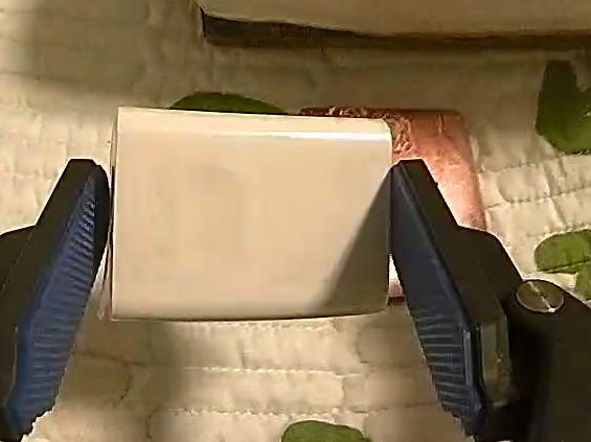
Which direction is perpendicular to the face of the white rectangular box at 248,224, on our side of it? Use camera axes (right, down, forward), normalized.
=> (0.24, 0.11, -0.96)
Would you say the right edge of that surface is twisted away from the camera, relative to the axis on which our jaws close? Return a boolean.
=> true
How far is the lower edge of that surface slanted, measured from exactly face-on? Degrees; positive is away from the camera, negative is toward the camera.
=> 7
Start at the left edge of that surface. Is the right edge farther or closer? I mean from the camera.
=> farther
